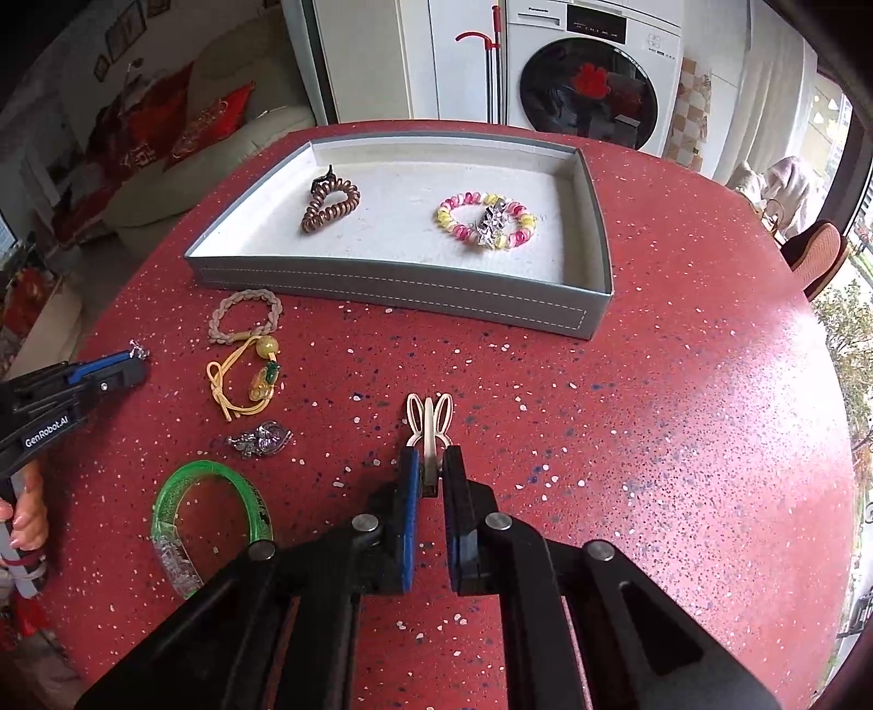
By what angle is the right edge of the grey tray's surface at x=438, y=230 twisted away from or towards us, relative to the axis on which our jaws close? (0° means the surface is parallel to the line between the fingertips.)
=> 5 deg towards
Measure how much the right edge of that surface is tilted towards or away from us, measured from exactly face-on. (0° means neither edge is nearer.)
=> 6 deg towards
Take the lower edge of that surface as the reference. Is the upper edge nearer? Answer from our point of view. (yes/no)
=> no
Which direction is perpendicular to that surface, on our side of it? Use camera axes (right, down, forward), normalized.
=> x=-0.06, y=-0.56, z=-0.83
